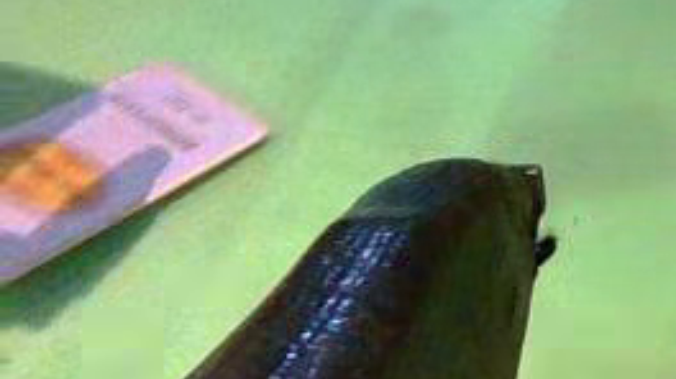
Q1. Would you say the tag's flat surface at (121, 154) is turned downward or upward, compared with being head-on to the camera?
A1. upward

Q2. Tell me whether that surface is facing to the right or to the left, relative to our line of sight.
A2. to the left

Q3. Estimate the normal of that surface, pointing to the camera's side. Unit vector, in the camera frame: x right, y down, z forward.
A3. [-0.10, -0.68, -0.73]

